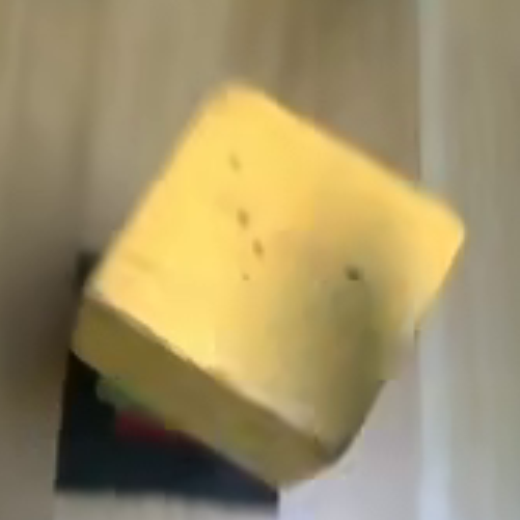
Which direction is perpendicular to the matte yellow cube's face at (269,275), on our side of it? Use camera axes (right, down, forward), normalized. x=0.22, y=-0.30, z=-0.93
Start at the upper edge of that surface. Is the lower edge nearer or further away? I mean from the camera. Nearer.
